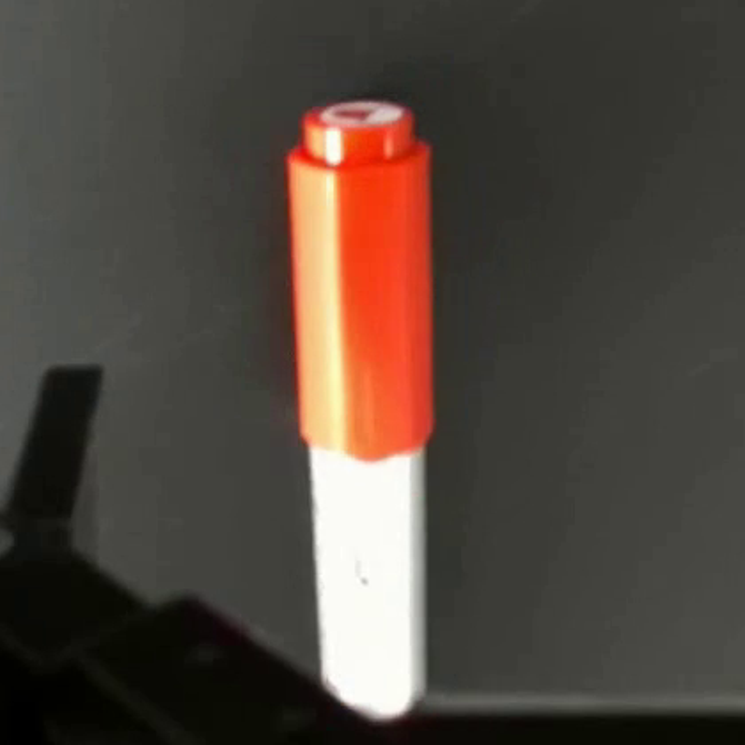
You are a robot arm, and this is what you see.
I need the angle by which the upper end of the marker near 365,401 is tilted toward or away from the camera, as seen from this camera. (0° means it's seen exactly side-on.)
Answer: Toward by 31°.
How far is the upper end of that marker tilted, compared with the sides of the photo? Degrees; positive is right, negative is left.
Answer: -2
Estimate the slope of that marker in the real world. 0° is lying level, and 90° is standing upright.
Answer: 3°.
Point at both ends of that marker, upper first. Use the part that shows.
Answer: 357,101 and 375,717
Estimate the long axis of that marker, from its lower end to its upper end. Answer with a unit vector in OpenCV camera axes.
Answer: (-0.02, -0.88, -0.47)
